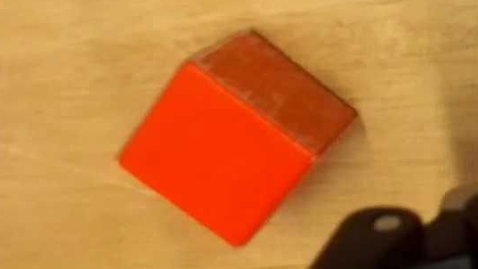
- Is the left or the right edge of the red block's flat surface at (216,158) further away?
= Left
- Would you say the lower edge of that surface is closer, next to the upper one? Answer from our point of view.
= No
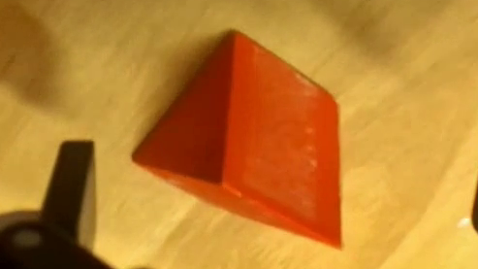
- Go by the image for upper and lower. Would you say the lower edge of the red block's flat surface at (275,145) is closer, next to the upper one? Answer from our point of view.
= Yes
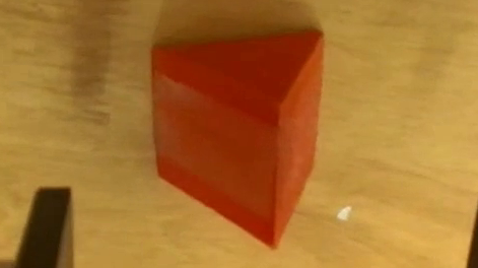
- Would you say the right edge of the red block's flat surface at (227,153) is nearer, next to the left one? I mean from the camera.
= Yes
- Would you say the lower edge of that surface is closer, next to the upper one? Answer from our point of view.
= No
